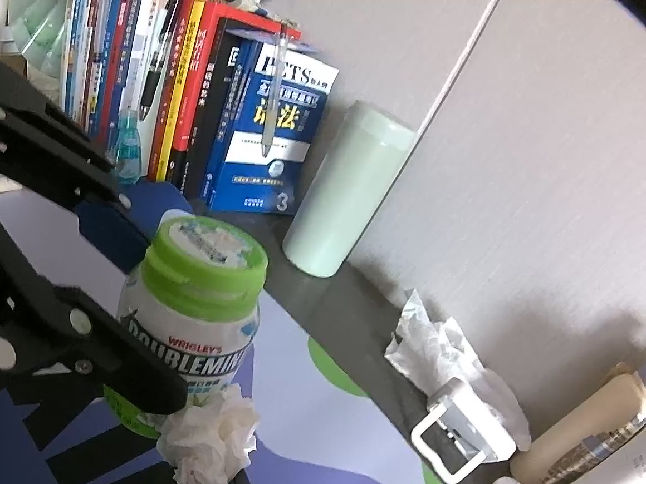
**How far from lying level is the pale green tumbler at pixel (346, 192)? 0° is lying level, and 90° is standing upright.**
87°.

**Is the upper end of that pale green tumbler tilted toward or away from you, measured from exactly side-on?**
Toward.

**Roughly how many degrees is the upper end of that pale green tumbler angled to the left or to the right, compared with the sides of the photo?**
27° right.

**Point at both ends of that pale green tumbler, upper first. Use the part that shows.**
(386, 113) and (305, 272)

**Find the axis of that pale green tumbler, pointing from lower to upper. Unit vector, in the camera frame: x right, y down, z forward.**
[0.42, -0.79, -0.44]

